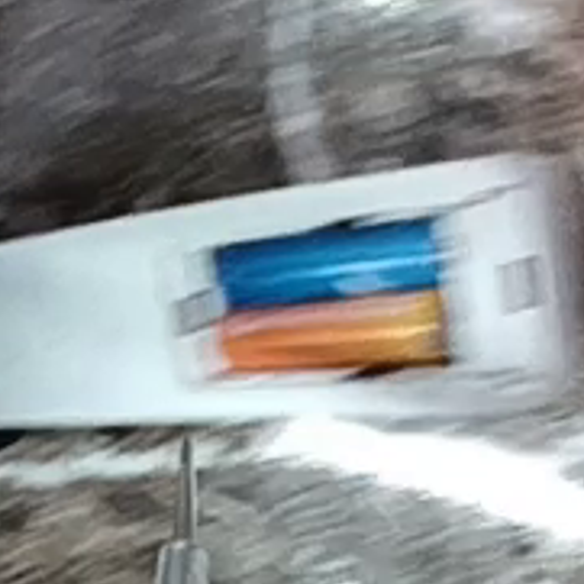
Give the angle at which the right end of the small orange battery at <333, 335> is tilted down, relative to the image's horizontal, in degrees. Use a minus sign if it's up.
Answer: -4
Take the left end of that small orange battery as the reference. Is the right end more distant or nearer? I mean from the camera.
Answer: nearer
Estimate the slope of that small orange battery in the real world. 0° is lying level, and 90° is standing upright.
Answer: 1°
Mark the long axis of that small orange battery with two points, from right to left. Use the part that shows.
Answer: <447, 327> and <219, 345>
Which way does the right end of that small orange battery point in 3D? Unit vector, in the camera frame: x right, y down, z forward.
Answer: (0.84, -0.10, -0.53)
